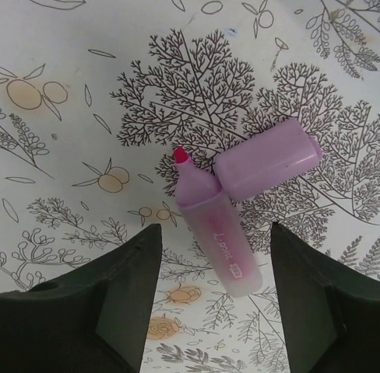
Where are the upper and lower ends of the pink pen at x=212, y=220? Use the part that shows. x=177, y=148 and x=248, y=294
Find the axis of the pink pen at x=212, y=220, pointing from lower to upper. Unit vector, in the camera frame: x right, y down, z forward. (-0.39, -0.78, -0.50)
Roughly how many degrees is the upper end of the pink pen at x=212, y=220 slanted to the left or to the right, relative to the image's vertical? 26° left.
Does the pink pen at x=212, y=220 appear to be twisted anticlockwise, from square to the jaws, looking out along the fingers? Yes.
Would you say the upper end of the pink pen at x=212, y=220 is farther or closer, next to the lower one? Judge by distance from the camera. Closer.
